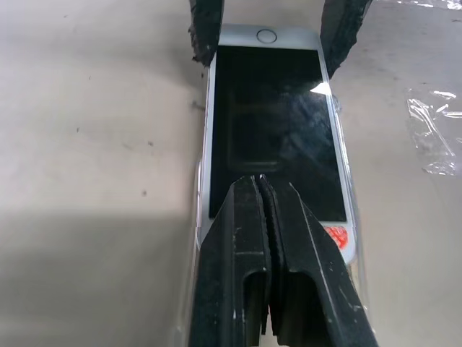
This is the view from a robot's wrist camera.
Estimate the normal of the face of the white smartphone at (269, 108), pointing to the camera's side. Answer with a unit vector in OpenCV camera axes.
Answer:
x=0.01, y=-0.43, z=-0.90
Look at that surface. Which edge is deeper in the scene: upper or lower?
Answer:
the upper edge
